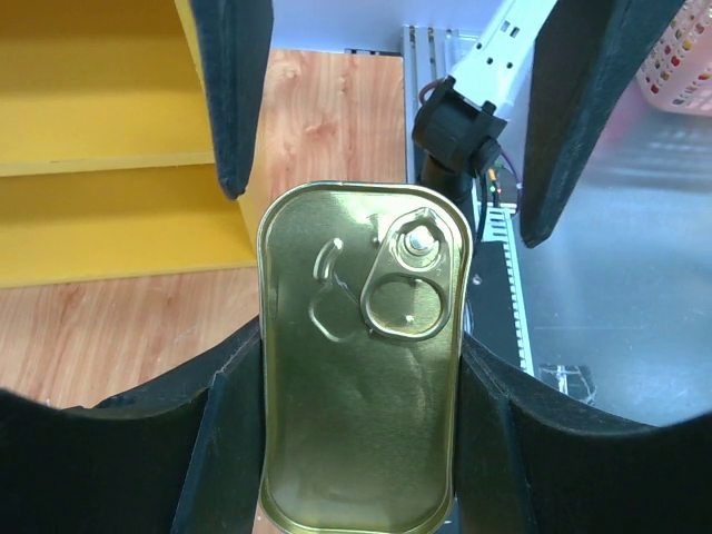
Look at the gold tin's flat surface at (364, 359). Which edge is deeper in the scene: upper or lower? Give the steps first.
Normal (right, down, forward): x=-0.04, y=0.10, z=-0.99
Result: lower
